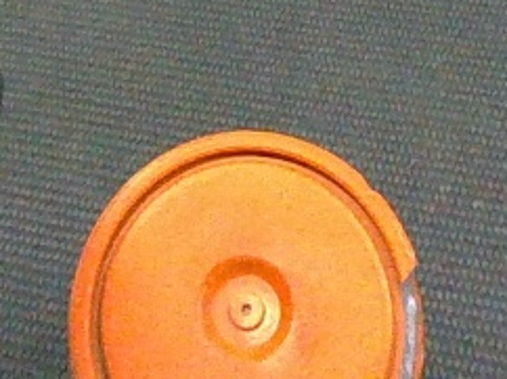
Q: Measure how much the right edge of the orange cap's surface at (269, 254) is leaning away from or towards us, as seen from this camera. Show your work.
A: Normal (right, down, forward): x=-0.03, y=-0.24, z=-0.97
Result: 1° towards.
